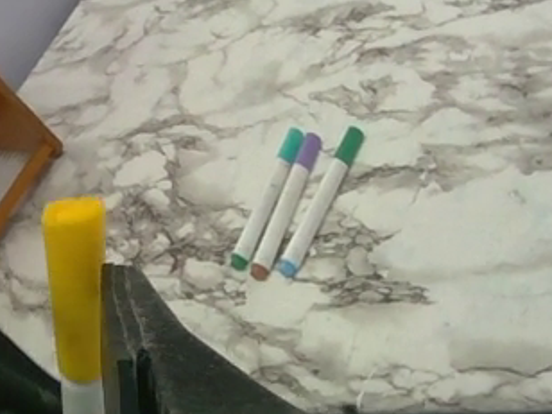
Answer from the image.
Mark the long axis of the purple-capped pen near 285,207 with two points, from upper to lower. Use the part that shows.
316,134 and 255,279
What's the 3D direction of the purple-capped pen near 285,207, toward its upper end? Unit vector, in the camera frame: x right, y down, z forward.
[0.33, -0.79, 0.52]
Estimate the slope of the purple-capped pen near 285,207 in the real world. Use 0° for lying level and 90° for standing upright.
2 degrees.
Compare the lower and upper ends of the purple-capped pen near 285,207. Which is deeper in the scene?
Upper.
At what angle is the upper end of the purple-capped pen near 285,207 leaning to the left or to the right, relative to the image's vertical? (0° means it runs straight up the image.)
Right by 23 degrees.
